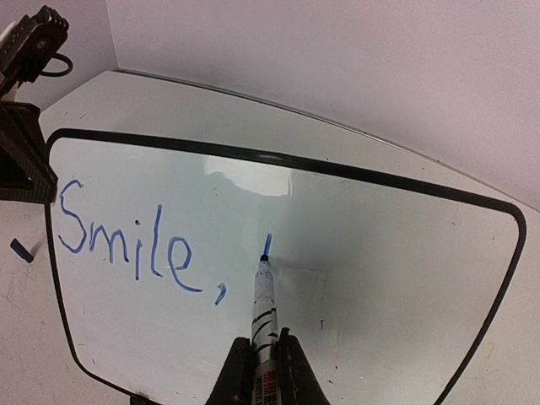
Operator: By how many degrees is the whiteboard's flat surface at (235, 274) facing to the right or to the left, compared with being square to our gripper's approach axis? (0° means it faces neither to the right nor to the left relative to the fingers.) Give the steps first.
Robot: Normal (right, down, forward): (-0.14, 0.21, -0.97)
Fingers: (-0.02, -0.44, 0.90)
Result: To the left by 10°
